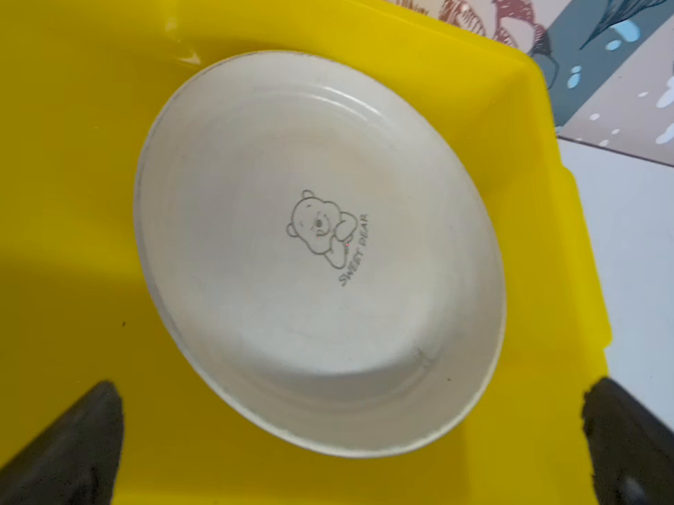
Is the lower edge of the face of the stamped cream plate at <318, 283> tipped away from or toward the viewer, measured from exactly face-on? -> Toward.
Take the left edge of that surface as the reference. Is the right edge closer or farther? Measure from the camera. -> Farther.
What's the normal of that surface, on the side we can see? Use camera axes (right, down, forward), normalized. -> [0.42, -0.39, -0.82]
